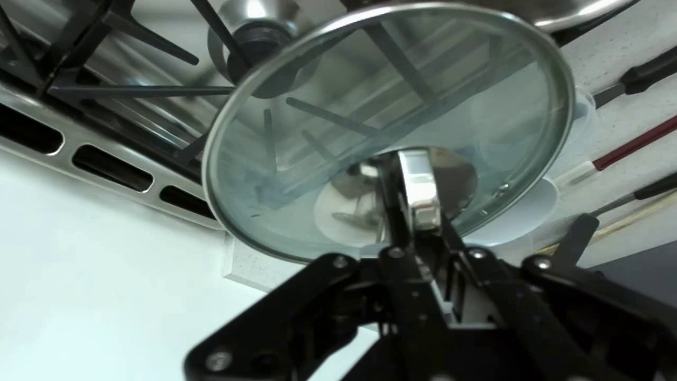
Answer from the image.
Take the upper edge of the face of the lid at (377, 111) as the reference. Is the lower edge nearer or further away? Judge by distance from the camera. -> further away
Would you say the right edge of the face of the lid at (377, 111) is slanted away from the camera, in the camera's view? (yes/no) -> yes
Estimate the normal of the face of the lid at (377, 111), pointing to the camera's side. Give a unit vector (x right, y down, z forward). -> [0.20, 0.72, -0.67]
